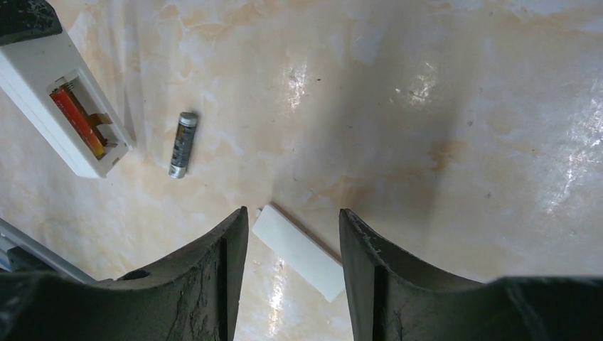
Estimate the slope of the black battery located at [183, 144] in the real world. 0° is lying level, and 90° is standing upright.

0°

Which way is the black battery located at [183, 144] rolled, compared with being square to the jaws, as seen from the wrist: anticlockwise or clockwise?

clockwise

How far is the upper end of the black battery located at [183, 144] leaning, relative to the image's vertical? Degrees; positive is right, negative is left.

11

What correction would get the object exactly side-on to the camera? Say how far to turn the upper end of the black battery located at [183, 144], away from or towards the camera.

turn it 28° away from the camera

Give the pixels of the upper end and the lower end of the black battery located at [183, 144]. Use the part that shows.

[190, 110] and [177, 178]

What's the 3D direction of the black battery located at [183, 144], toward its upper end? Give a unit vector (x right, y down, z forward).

x=0.34, y=-0.83, z=-0.44

